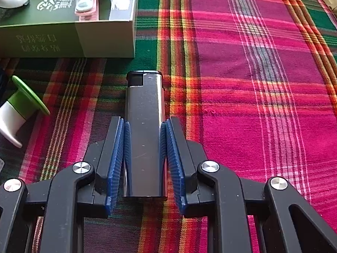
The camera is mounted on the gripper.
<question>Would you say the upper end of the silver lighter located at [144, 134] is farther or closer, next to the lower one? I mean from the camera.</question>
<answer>farther</answer>
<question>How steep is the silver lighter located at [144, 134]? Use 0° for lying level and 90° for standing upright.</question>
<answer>5°</answer>
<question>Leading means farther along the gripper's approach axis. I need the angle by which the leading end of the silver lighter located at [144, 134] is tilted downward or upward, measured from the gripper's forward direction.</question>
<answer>up by 41°</answer>
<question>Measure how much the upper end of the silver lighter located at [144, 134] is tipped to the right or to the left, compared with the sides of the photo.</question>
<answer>right by 1°</answer>
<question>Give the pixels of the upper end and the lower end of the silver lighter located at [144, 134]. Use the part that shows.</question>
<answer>[144, 70] and [143, 198]</answer>
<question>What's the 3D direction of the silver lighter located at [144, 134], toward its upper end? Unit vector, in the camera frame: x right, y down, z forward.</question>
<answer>x=-0.04, y=-0.95, z=0.32</answer>
